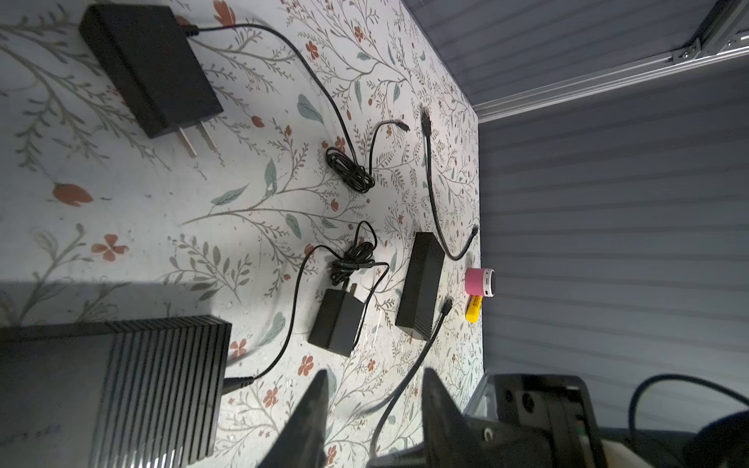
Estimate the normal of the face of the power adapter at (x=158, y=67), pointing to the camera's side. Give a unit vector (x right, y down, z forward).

(0.82, 0.01, -0.57)

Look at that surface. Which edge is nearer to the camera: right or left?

The left edge.

